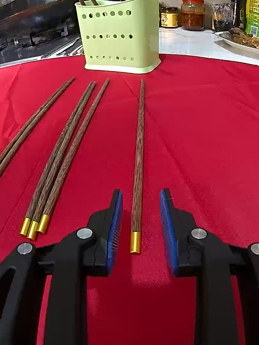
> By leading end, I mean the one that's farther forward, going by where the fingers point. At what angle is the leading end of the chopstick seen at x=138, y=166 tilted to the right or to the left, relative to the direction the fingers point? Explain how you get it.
Ends: upper x=142, y=79; lower x=135, y=253
Axis, lower to upper (right, down, forward): x=0.06, y=-0.79, z=0.62
Fingers: x=0.05, y=-0.38, z=0.92
Result: Right by 2 deg.
